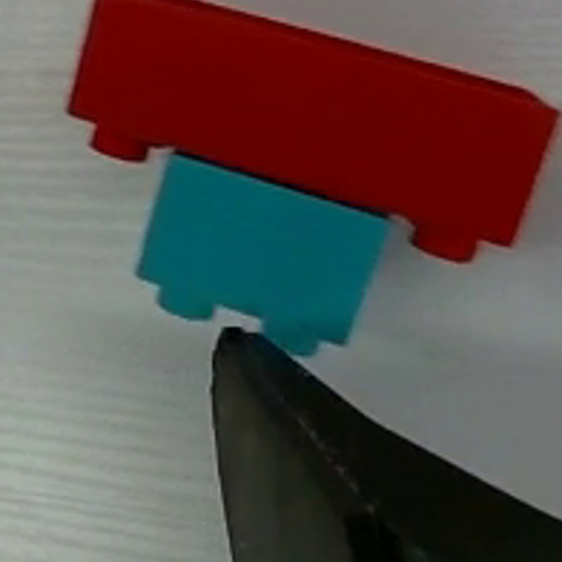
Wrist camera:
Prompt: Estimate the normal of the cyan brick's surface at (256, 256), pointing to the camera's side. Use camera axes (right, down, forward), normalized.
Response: x=-0.11, y=0.24, z=-0.97

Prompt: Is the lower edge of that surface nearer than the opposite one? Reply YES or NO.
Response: NO

